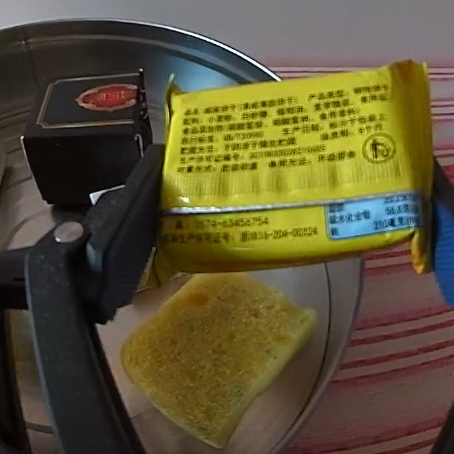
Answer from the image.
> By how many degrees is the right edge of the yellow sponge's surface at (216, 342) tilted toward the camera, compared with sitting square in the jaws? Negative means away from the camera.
-7
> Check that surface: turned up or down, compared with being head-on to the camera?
up
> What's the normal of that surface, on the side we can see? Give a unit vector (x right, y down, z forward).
[0.02, -0.57, -0.82]
